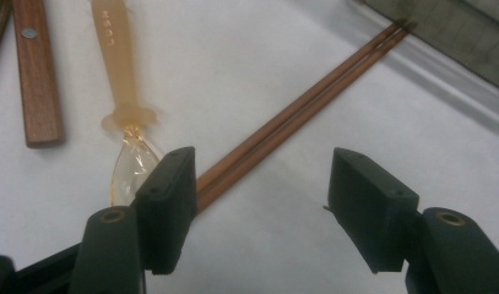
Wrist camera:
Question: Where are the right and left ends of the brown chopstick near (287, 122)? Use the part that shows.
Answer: (402, 26) and (192, 201)

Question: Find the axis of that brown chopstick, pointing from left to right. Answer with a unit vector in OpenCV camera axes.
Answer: x=0.76, y=-0.63, z=0.16

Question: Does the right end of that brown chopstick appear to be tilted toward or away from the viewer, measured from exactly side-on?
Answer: Away

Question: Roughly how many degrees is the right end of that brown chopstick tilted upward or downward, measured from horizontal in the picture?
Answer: 40 degrees up

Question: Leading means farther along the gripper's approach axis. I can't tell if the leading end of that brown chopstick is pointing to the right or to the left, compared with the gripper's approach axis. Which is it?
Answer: Right

